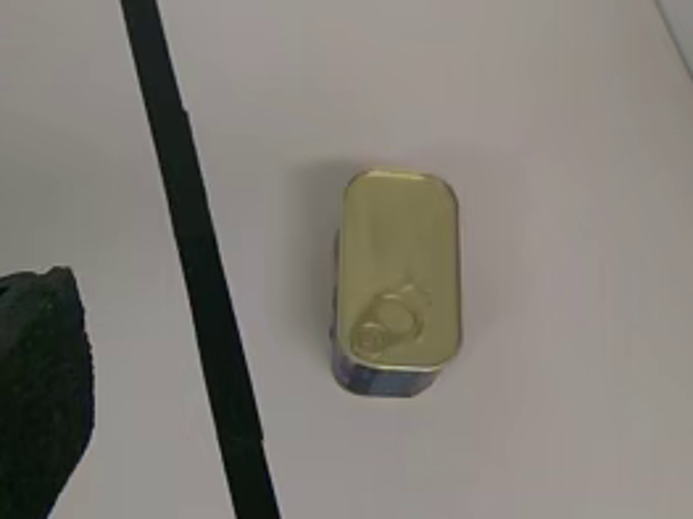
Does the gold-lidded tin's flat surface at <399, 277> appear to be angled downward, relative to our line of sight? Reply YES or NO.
NO

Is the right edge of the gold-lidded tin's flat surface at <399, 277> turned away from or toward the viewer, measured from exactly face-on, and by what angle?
11 deg away from the viewer.

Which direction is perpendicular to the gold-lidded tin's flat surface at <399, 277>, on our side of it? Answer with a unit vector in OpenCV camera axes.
[0.13, -0.41, -0.90]

